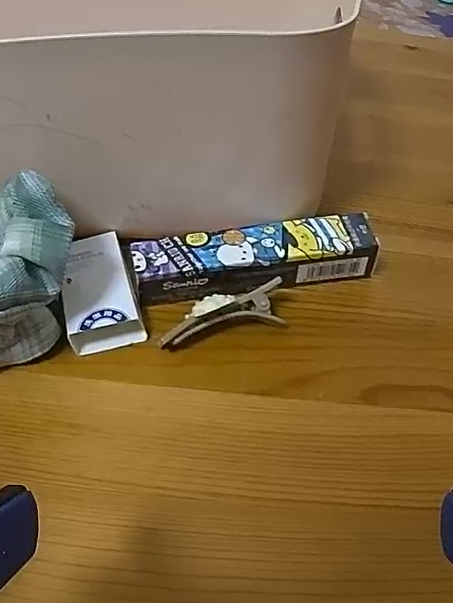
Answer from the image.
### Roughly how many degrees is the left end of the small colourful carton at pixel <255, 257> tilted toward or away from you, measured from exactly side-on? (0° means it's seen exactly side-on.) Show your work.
Ends: left <133, 277>; right <377, 240>
Axis, right to left (right, down, forward): x=-0.97, y=0.17, z=-0.15
Result: Toward me by 12 deg

